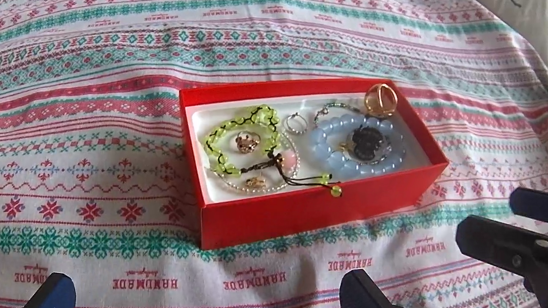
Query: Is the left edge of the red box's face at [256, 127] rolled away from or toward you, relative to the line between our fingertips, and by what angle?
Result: 0°.
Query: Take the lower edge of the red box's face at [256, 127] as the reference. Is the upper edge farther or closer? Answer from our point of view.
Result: Farther.
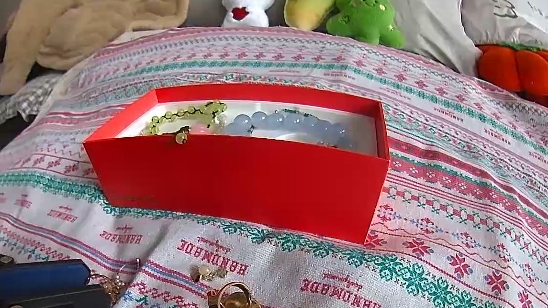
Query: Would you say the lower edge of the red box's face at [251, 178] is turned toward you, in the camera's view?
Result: No.
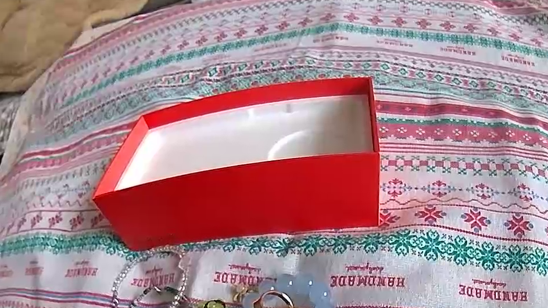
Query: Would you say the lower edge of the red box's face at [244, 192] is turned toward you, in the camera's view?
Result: No.
